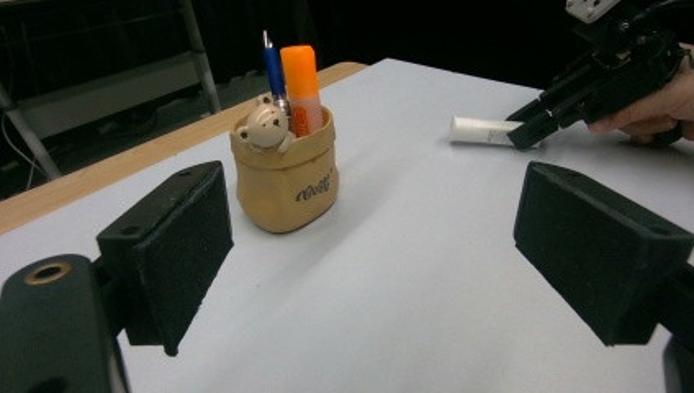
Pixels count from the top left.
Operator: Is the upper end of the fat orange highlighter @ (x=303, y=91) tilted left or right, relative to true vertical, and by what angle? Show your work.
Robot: Ends: upper (x=296, y=45); lower (x=310, y=135)
Axis, lower to upper (right, down, forward): x=-0.11, y=-0.90, z=-0.41
Up: x=-0.04, y=-0.79, z=-0.61
Result: 2° left
